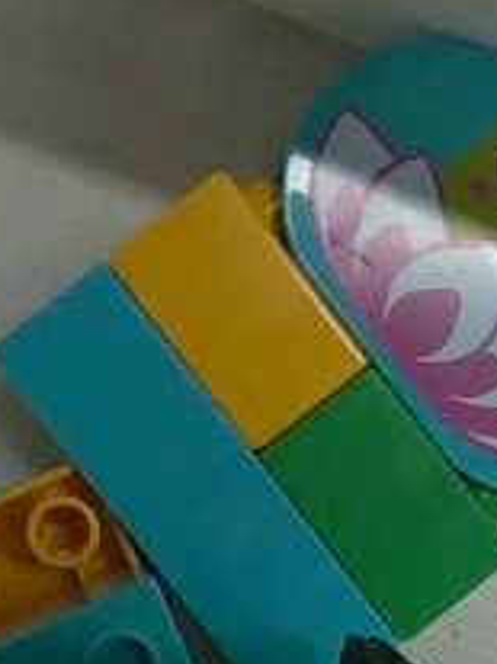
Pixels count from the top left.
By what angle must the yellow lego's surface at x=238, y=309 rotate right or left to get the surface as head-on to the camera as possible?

turn it left by 6°

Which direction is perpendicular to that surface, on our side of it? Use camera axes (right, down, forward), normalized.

x=0.11, y=-0.09, z=-0.99

